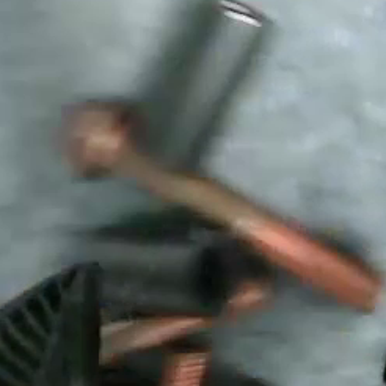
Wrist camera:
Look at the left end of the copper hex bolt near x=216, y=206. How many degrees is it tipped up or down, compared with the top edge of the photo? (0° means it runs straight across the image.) 29° up
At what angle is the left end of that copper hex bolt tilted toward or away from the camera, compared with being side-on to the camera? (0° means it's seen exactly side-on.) 13° away
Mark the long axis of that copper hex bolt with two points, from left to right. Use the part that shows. x=64, y=120 and x=378, y=297
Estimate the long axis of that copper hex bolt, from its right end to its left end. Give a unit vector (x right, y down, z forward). x=-0.84, y=-0.47, z=0.25
